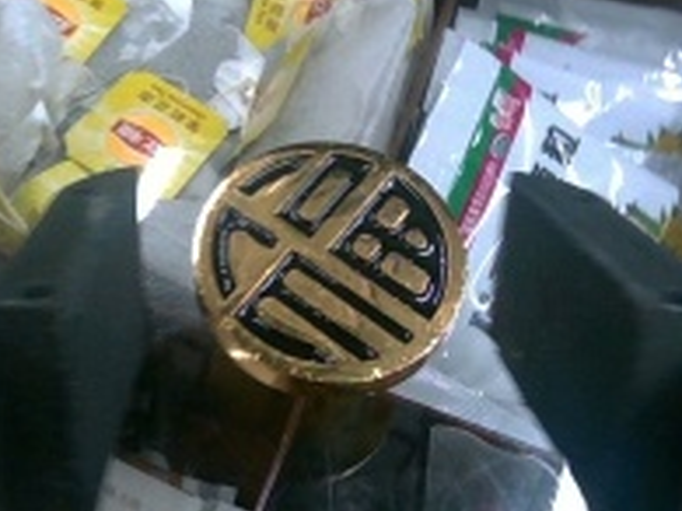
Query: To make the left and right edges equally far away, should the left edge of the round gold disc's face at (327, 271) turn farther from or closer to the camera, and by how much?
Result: Turn it 6° farther from the camera
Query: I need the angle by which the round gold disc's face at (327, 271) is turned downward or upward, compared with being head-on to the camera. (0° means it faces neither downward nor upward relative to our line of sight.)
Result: 26° upward
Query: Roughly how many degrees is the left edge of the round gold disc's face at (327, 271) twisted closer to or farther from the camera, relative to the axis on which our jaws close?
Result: 0°
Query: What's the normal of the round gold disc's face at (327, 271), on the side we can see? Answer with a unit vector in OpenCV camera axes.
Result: (0.10, -0.45, -0.89)
